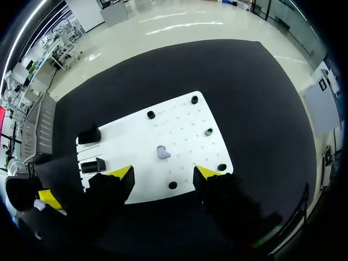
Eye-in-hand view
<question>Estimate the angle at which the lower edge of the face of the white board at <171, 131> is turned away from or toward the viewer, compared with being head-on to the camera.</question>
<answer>Toward the viewer by 15°</answer>
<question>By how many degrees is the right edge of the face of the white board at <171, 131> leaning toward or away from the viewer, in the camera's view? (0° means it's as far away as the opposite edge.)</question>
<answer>Toward the viewer by 6°</answer>
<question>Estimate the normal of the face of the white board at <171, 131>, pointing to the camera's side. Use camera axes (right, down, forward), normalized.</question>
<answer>[-0.08, -0.27, -0.96]</answer>
